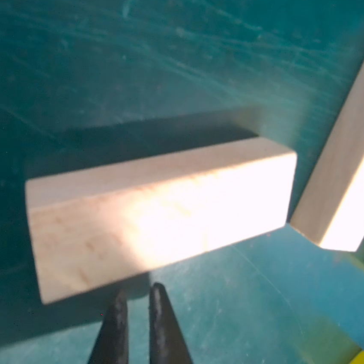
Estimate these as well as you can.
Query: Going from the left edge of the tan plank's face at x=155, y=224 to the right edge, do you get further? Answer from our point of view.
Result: Yes
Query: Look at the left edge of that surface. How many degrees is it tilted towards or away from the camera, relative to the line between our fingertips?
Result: 20 degrees towards the camera
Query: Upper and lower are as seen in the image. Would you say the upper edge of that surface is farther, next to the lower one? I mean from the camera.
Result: No
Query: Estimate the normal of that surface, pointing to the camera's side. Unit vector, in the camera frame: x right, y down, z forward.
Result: x=0.48, y=0.45, z=-0.75
